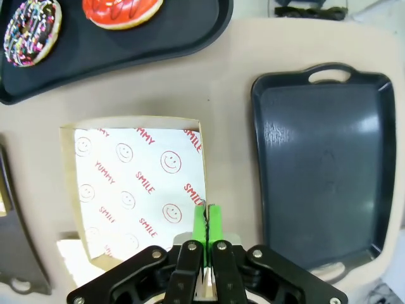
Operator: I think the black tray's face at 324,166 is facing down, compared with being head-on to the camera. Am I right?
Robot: Yes.
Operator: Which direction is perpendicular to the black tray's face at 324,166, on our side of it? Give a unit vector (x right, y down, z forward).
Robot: (0.01, 0.16, -0.99)
